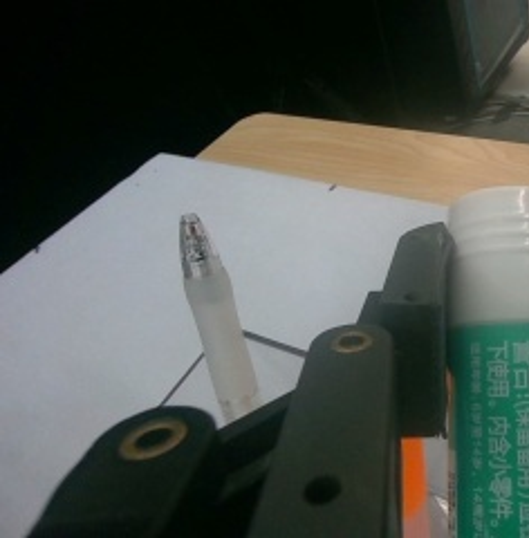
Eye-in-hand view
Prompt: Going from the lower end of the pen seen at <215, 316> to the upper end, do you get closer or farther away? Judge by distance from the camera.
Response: Closer

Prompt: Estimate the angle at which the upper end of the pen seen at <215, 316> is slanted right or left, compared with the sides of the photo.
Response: 16° left

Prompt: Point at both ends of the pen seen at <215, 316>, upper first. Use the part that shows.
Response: <187, 215> and <244, 416>

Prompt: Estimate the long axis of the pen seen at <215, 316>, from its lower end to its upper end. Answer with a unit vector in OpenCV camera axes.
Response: [-0.20, -0.94, -0.28]

